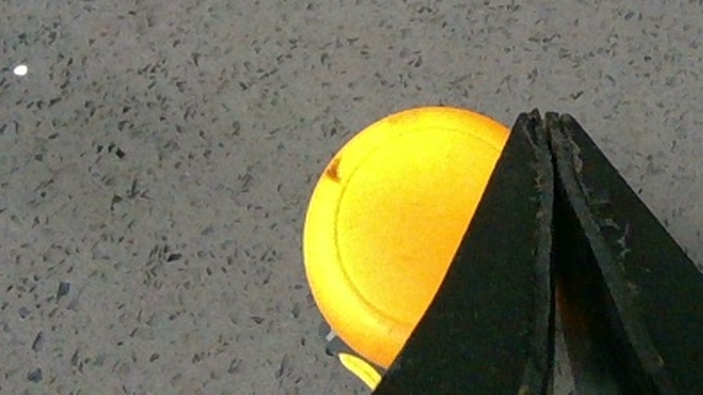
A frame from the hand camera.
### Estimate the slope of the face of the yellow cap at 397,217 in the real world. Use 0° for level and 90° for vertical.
2°

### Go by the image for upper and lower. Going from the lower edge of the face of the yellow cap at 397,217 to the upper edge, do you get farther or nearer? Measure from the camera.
Farther

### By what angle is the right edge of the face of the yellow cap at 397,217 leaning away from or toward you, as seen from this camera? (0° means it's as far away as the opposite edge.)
Toward by 7°

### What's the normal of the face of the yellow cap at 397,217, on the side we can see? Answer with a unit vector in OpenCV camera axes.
(-0.17, -0.32, -0.93)

